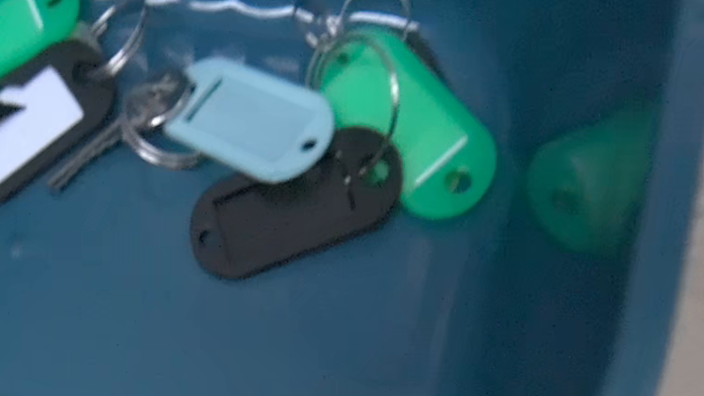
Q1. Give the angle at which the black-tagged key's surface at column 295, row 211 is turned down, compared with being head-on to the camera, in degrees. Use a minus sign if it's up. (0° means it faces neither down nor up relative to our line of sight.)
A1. -28

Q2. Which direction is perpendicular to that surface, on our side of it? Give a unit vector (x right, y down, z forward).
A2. [-0.04, -0.48, -0.87]

